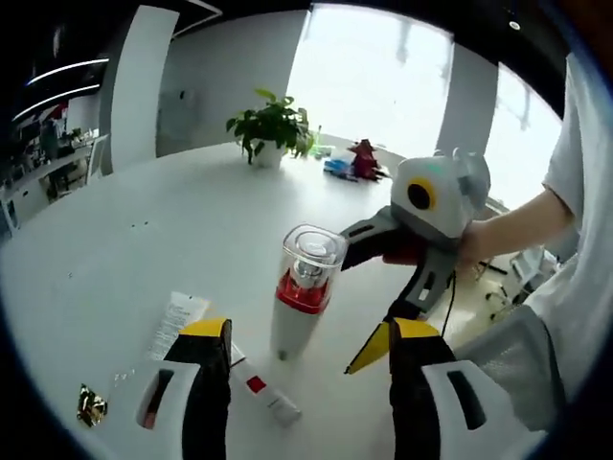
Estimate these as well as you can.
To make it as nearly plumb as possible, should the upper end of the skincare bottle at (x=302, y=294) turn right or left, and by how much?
Turn it left by 2 degrees
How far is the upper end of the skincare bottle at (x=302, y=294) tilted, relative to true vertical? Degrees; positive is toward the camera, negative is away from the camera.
-8
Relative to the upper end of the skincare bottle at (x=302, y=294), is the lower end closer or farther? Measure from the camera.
Farther
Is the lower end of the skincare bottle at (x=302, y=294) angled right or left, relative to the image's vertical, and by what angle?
Left by 17 degrees
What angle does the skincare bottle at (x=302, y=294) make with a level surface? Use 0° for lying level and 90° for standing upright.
82 degrees
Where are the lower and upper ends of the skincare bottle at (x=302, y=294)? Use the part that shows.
(x=282, y=360) and (x=322, y=228)
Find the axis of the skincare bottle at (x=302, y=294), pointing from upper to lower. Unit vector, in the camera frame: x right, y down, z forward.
x=-0.23, y=0.89, z=0.39
